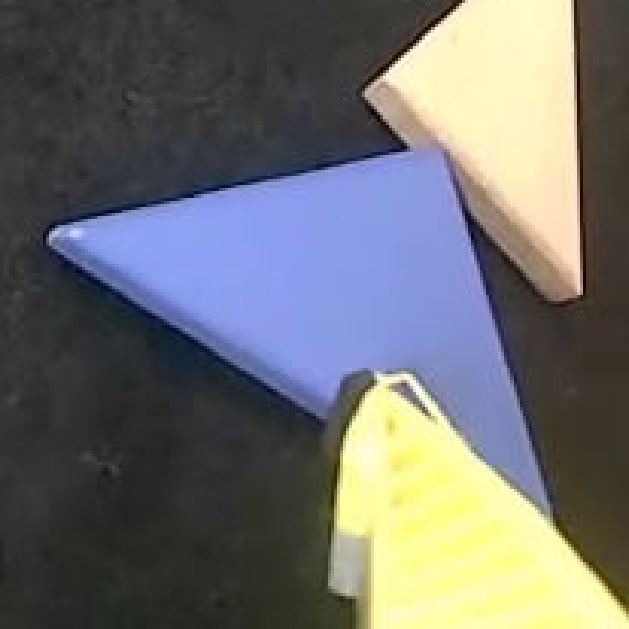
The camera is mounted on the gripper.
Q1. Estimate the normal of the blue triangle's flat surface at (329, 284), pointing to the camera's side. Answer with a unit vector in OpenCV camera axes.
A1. [0.33, -0.12, -0.94]

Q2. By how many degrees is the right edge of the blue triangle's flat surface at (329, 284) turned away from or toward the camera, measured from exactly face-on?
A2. Away by 20°

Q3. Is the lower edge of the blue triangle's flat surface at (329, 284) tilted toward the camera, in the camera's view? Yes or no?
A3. Yes

